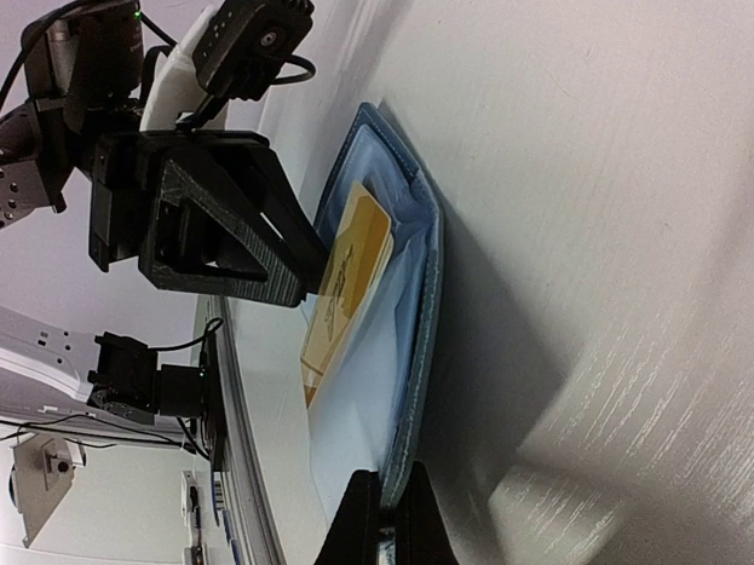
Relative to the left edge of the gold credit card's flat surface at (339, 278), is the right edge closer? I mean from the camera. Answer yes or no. Yes.
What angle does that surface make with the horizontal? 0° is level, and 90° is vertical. 5°.
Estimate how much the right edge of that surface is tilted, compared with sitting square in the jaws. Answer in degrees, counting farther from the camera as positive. -61
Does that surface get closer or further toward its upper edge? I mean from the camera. Further.
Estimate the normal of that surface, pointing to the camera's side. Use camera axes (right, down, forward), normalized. (-0.88, -0.20, -0.43)
